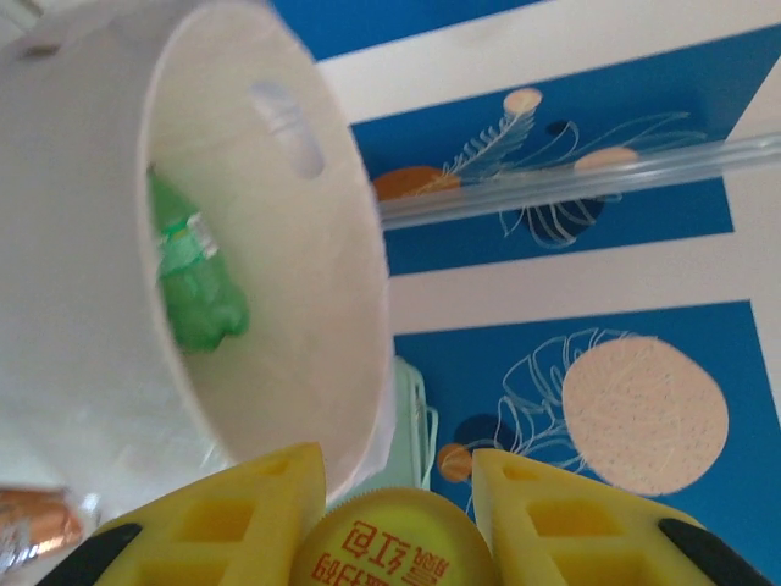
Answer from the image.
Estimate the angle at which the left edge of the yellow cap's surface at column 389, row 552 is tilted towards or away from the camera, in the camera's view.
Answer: 0°
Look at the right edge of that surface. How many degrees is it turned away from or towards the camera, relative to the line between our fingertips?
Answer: away by 1°
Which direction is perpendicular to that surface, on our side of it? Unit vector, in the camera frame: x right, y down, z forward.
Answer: [-0.01, -0.58, -0.81]
